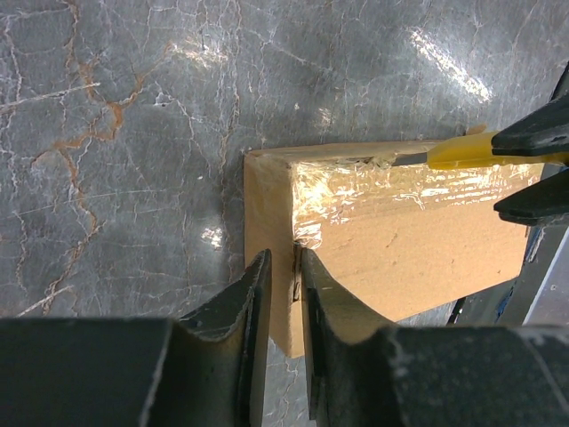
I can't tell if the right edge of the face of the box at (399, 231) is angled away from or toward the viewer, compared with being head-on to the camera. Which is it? Away.
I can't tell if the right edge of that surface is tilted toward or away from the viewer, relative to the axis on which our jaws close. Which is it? Away.
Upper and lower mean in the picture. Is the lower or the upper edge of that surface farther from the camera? Lower.
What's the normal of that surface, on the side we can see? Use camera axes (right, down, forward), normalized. x=0.45, y=0.29, z=-0.84
